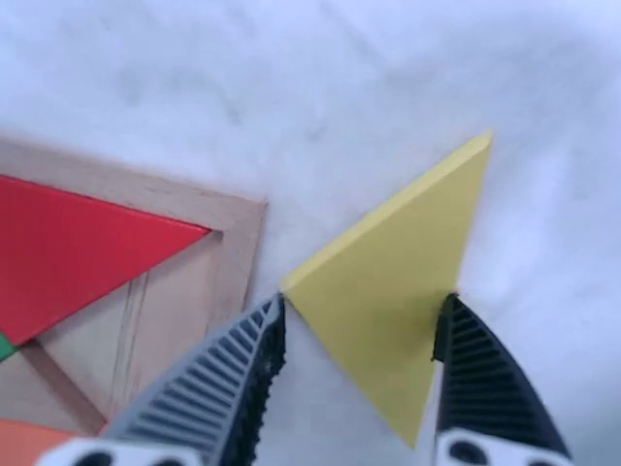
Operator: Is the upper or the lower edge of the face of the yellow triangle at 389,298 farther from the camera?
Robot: The lower edge.
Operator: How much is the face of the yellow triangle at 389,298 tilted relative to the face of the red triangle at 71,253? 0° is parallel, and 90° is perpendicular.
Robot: 3 degrees.
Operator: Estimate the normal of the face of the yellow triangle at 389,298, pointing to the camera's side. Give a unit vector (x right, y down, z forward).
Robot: x=0.04, y=0.30, z=-0.95
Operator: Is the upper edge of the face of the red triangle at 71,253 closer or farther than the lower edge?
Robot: Closer.
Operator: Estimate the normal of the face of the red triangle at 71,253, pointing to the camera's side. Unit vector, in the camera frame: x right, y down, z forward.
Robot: x=-0.01, y=0.28, z=-0.96
